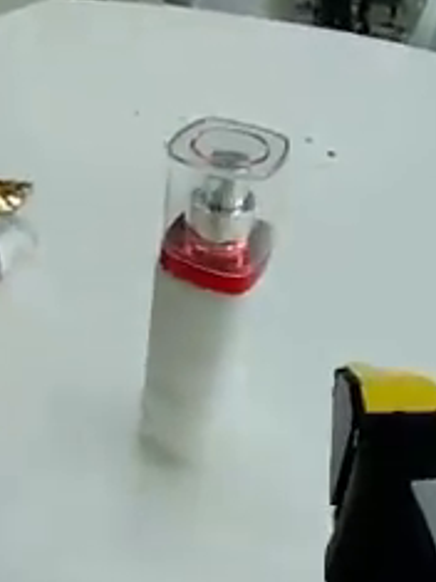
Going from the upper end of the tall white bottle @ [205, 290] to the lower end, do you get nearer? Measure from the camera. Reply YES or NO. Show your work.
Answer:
Ends: lower [167, 458]; upper [229, 119]
Axis, upper to lower (right, down, forward): x=-0.15, y=0.80, z=0.58
Result: NO
